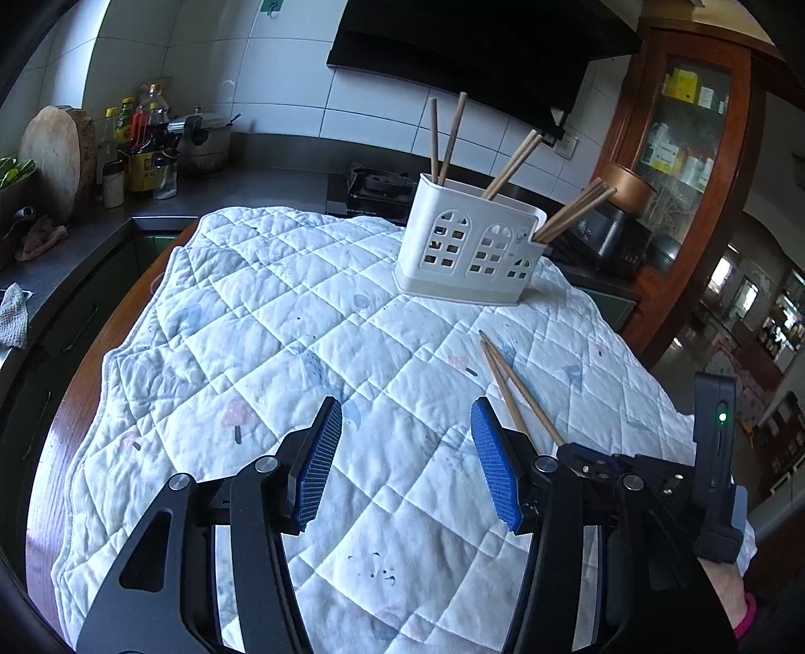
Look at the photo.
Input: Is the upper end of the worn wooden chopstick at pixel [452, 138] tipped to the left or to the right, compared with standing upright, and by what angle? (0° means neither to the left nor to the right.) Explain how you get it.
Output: Ends: upper [464, 92]; lower [440, 185]
Axis, lower to upper (right, down, forward): [0.19, -0.77, -0.61]
Up: [0.24, -0.77, -0.59]
Result: to the left by 3 degrees
